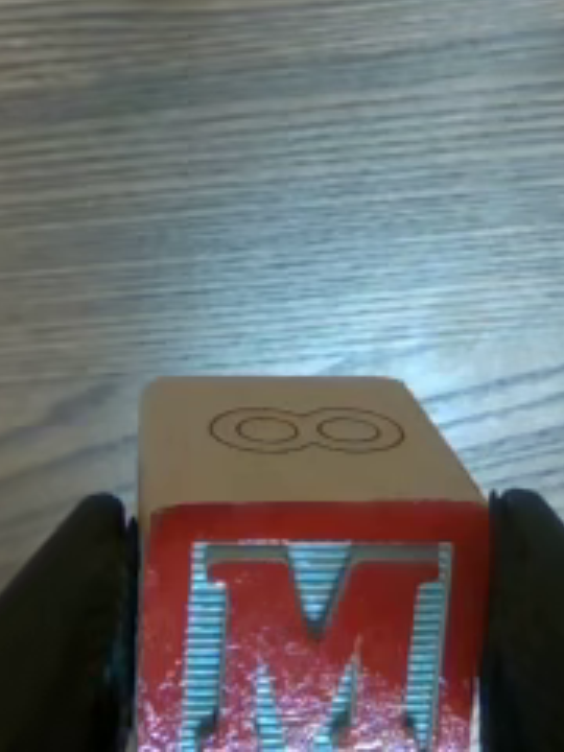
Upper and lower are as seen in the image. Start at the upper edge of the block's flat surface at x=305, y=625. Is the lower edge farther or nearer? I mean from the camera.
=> farther
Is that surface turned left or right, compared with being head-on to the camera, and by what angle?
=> right by 7°
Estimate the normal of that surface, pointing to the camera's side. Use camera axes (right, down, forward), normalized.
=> x=0.09, y=0.29, z=-0.95
